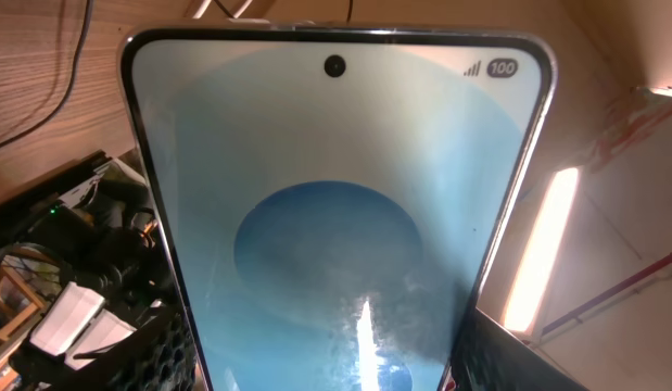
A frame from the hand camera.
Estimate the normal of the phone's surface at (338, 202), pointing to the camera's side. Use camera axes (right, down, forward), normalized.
[0.01, 0.45, -0.89]
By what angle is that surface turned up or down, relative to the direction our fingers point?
1 degree down
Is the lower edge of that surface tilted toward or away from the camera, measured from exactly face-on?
away
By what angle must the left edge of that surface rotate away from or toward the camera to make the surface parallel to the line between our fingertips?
turn it 1 degree toward the camera
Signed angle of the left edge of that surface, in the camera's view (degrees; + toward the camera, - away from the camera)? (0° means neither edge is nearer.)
1
